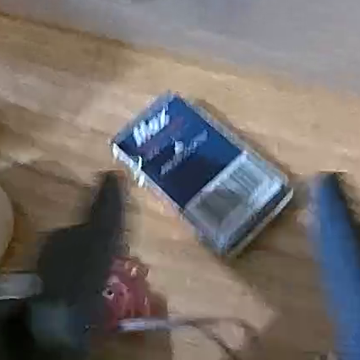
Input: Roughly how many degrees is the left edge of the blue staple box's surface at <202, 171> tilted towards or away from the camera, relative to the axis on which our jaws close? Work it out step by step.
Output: Normal (right, down, forward): (-0.11, -0.43, -0.90)
Line between the fingertips: (1.00, 0.01, -0.06)
Result: away by 3 degrees
